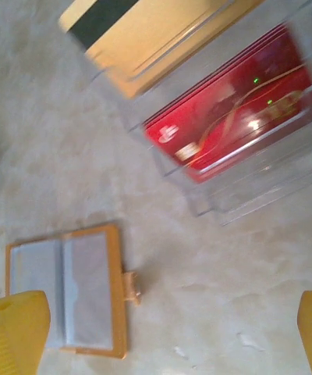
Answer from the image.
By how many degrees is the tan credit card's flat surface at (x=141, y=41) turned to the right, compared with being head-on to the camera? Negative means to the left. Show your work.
Normal (right, down, forward): [-0.07, 0.61, -0.79]
Result: -7
